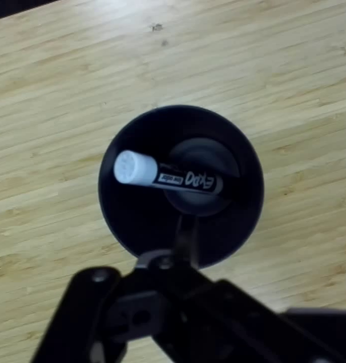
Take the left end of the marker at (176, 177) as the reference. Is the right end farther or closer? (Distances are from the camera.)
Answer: Farther
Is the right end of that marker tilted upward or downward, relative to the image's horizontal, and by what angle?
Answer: 10° down
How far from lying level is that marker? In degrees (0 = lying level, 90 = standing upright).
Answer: 56°
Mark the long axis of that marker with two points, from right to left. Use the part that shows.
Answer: (235, 188) and (113, 166)
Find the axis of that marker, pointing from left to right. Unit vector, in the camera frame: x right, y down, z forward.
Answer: [0.67, 0.11, 0.73]
